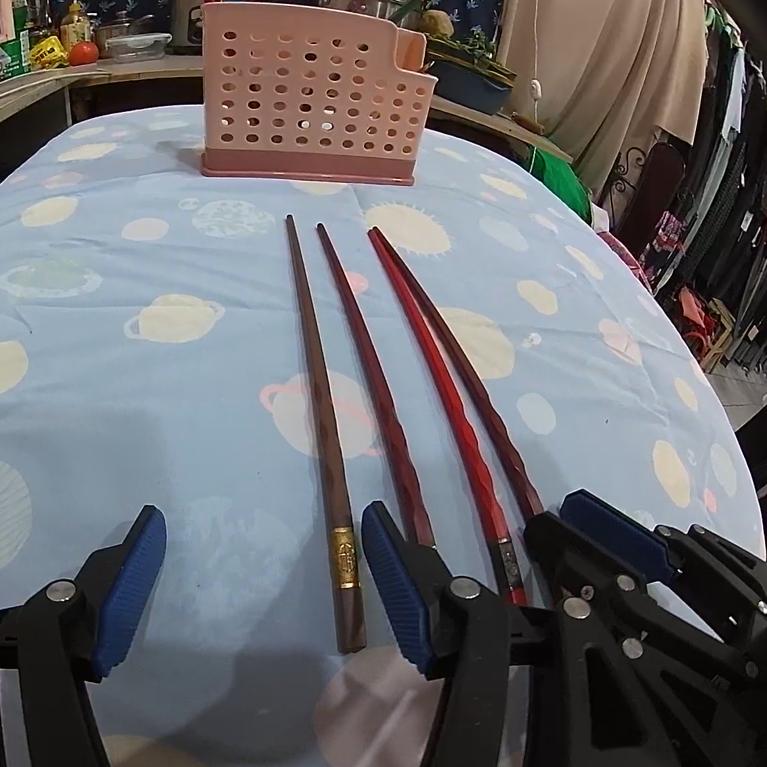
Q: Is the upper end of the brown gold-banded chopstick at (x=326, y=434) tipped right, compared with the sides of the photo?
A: No.
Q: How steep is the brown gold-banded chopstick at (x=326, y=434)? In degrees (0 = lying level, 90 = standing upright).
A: 0 degrees.
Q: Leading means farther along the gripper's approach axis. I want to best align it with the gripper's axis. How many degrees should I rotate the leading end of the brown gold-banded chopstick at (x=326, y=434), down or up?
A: Turn it down by 39 degrees.
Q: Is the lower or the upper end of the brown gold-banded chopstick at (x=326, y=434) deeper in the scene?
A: Upper.
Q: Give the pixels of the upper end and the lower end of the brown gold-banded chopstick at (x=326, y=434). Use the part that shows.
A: (x=287, y=216) and (x=353, y=653)
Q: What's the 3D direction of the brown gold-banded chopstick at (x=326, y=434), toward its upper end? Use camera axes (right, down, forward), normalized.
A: (-0.22, -0.78, 0.59)
